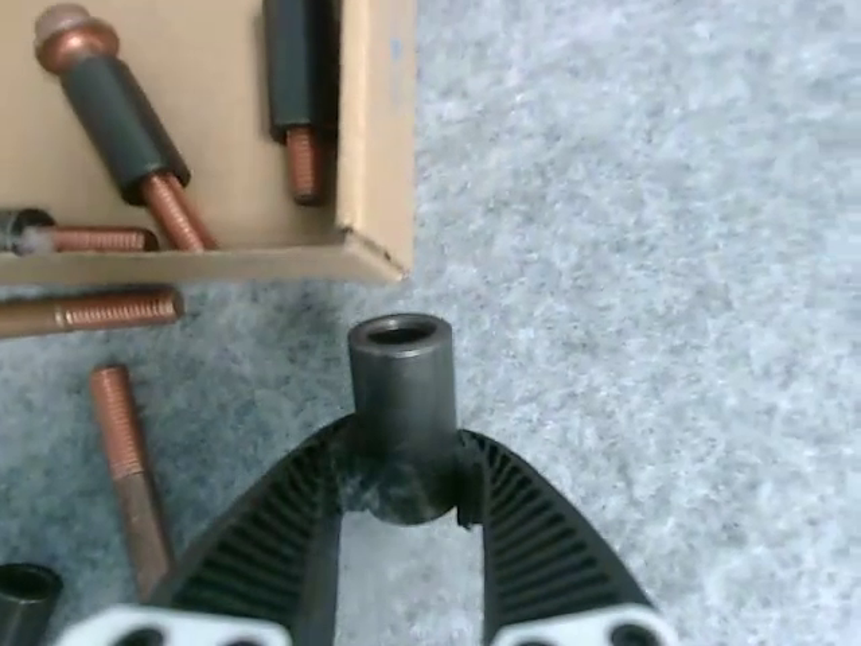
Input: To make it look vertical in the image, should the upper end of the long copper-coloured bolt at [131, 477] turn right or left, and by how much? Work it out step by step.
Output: Ends: upper [104, 366]; lower [160, 592]
Result: turn it 14° right
